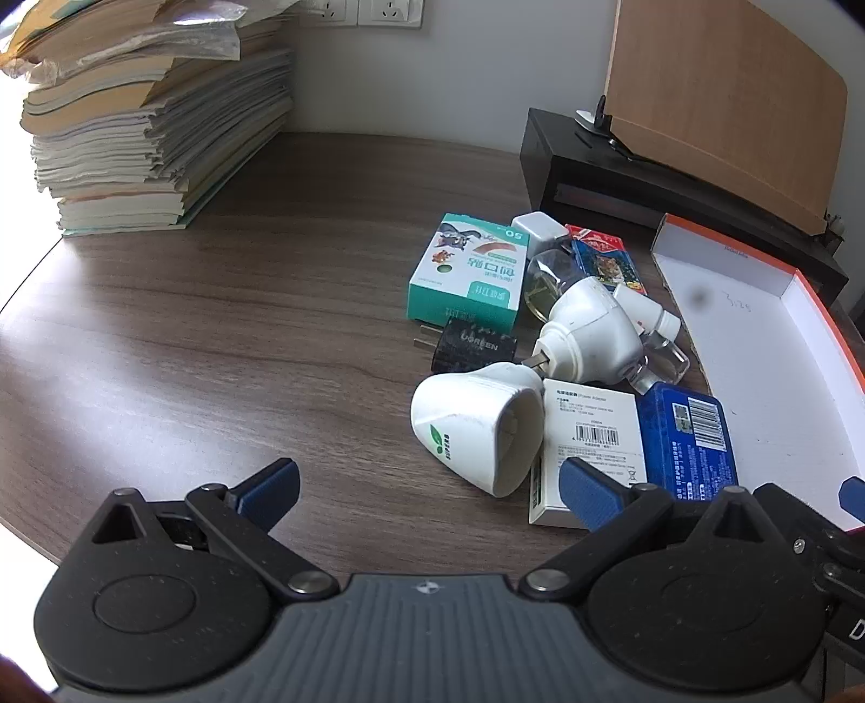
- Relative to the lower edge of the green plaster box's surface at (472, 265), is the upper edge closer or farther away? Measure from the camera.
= Farther away
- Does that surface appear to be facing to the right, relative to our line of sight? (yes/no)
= Yes
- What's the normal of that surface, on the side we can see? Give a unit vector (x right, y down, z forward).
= (0.10, -0.65, -0.75)
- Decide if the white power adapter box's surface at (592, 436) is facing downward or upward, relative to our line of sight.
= Up
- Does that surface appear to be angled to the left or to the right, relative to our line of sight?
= Right
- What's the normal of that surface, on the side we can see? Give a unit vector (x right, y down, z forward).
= (0.08, -0.66, -0.75)
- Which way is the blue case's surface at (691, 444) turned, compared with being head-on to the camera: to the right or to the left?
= Right
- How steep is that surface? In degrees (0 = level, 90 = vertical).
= 1 degree
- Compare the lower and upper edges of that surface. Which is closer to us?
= Lower
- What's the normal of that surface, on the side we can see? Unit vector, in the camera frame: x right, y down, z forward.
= (0.08, -0.67, -0.74)
